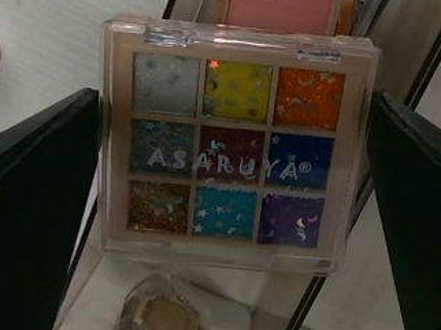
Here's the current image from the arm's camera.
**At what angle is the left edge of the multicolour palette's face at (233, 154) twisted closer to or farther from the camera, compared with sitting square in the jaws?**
closer by 2 degrees

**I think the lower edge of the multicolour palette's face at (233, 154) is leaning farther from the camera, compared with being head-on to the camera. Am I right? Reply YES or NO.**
YES

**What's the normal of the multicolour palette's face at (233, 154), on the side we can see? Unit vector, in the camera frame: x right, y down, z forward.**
[-0.04, 0.43, -0.90]

